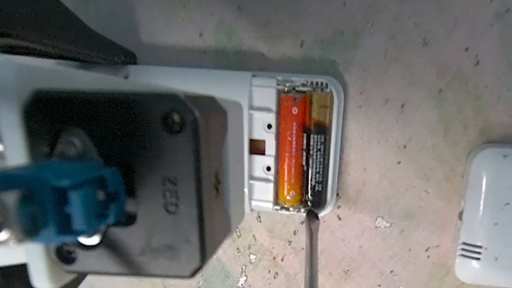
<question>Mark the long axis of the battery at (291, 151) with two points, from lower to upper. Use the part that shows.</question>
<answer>(290, 206) and (292, 92)</answer>
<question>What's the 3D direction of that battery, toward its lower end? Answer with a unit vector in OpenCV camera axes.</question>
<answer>(-0.01, 1.00, -0.02)</answer>
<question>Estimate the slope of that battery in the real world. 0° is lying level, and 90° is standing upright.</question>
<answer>6°</answer>
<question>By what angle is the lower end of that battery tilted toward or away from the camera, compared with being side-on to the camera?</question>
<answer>0°</answer>
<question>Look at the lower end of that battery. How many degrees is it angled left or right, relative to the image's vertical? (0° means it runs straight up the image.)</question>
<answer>1° left</answer>
